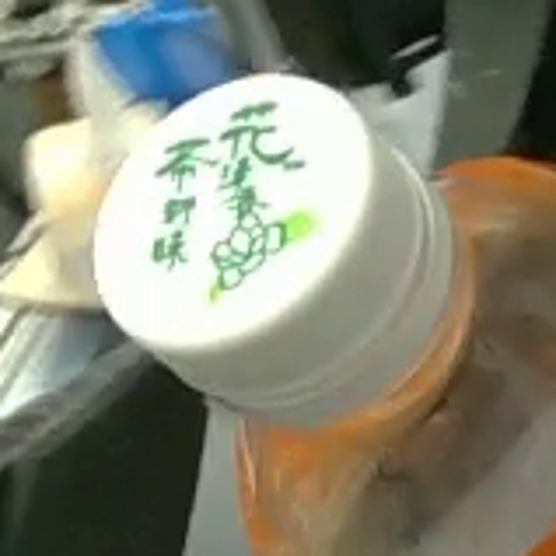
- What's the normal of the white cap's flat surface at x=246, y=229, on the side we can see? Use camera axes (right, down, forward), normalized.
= [-0.47, -0.37, -0.80]
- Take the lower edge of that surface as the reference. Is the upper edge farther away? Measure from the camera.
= yes
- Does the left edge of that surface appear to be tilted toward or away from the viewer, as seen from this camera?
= away
